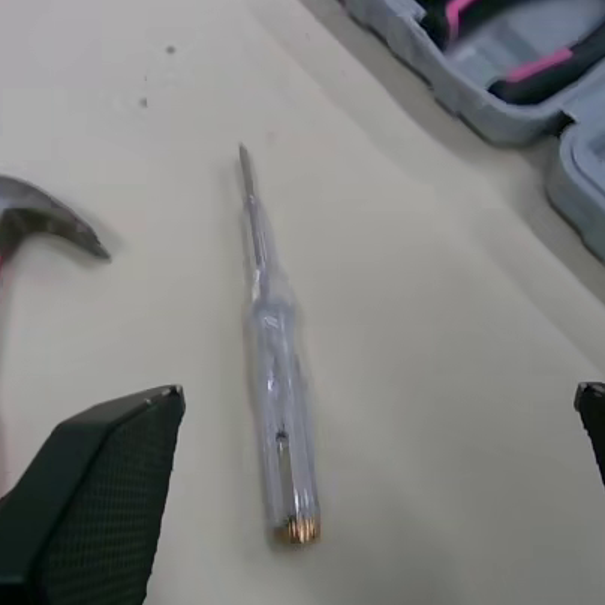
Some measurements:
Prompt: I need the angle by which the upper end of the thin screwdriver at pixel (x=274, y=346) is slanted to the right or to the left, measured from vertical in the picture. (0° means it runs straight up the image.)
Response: Left by 7°.

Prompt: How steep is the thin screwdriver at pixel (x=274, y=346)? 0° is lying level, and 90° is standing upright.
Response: 2°.

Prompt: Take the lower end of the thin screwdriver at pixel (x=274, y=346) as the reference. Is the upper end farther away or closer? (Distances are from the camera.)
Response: Farther away.

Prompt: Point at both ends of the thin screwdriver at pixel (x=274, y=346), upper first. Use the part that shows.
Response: (x=250, y=145) and (x=298, y=544)

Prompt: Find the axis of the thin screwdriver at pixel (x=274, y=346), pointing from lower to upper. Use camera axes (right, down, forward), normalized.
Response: [-0.13, -0.87, 0.47]

